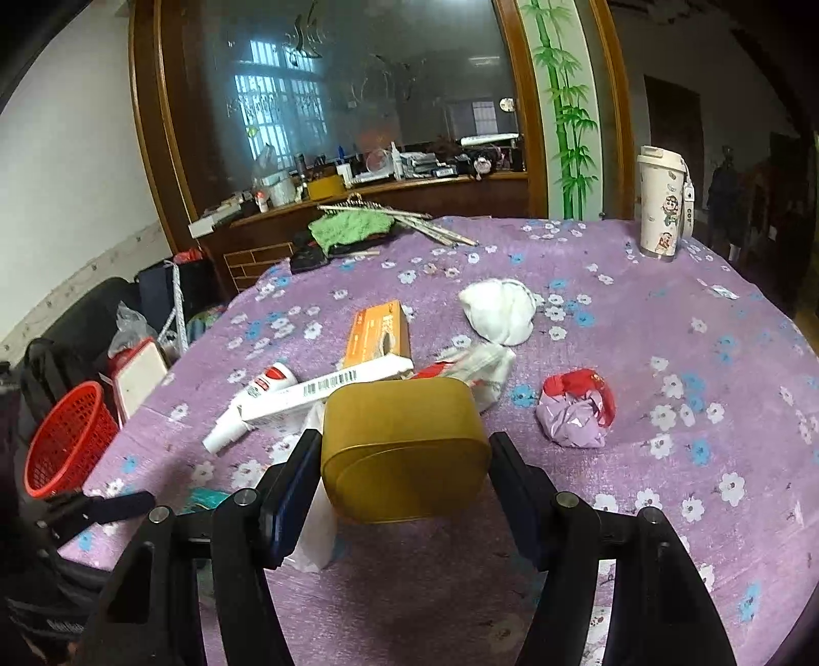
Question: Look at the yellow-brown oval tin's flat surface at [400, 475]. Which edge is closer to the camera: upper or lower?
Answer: upper

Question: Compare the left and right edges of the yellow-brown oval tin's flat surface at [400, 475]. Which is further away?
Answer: right

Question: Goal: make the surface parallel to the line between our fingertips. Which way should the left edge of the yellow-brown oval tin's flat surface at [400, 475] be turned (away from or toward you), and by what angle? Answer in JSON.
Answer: {"turn": "away", "degrees": 7}

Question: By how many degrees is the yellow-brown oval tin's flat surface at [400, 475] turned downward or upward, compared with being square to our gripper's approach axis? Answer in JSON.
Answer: {"direction": "down", "degrees": 13}

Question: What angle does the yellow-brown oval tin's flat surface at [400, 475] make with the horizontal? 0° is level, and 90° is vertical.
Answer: 82°

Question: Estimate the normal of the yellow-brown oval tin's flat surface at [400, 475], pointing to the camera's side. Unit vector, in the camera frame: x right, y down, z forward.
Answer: x=0.15, y=0.41, z=-0.90

